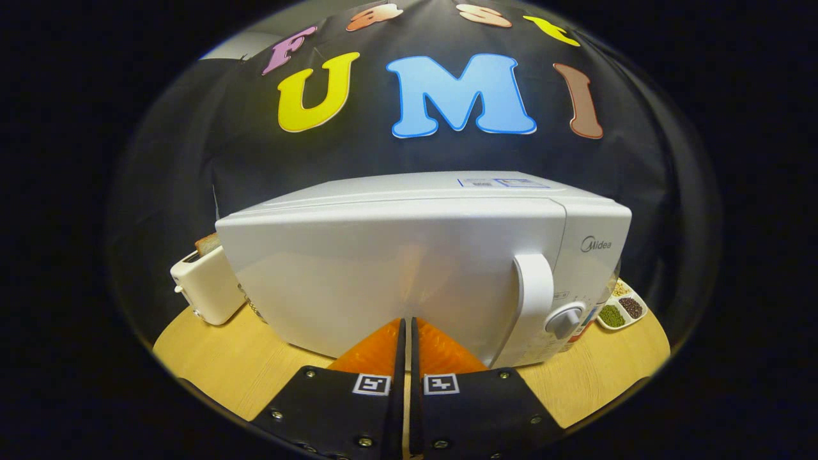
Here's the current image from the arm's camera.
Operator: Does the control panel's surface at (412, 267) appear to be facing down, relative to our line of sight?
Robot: yes
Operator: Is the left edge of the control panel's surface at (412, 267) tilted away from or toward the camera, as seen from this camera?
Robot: away
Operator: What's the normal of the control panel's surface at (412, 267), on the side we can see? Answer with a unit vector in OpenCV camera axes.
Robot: x=-0.17, y=0.37, z=-0.91
